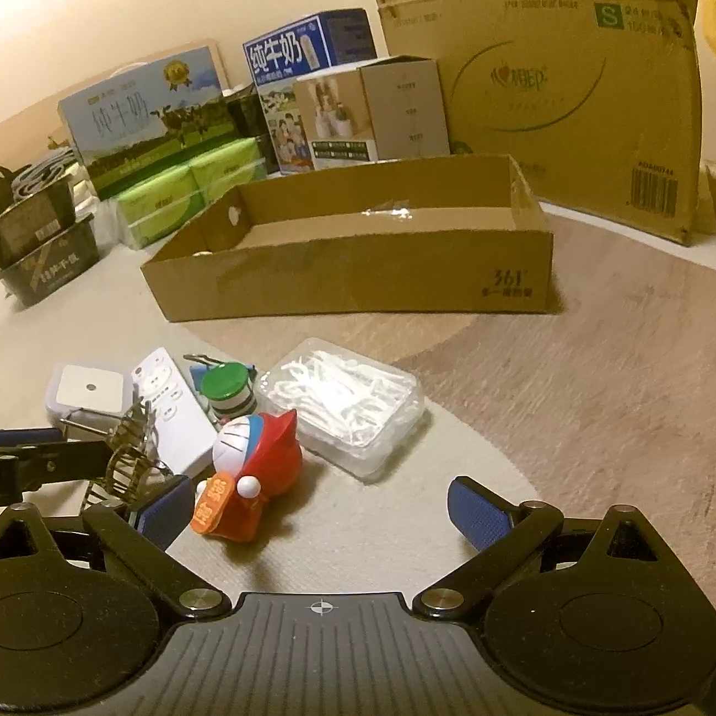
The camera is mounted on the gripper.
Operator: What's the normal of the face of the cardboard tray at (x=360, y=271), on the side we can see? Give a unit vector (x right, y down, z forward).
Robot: (-0.19, 0.68, -0.71)
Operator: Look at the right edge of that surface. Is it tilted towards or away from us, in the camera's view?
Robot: towards
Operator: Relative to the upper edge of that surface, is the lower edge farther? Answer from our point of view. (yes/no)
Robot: yes
